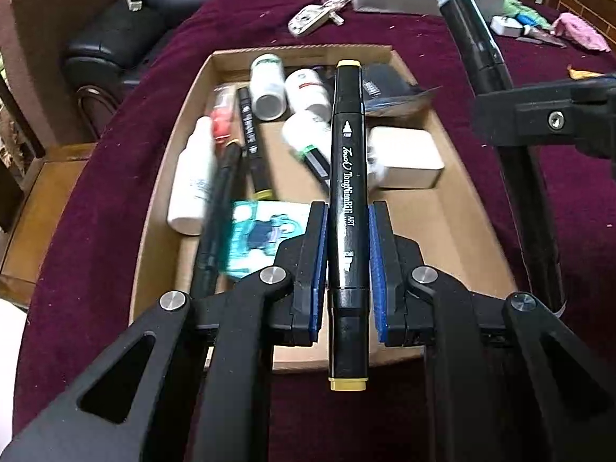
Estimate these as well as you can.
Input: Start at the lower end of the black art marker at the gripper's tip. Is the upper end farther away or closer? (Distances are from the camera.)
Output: farther away
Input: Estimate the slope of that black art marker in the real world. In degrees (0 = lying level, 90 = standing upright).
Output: 12°
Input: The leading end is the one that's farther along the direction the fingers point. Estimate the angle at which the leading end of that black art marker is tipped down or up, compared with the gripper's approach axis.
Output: 38° up
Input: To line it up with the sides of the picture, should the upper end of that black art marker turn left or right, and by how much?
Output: 0°
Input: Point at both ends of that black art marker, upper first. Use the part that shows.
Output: (350, 60) and (348, 390)
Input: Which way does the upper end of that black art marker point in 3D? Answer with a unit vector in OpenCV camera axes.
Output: [0.07, -0.94, 0.32]
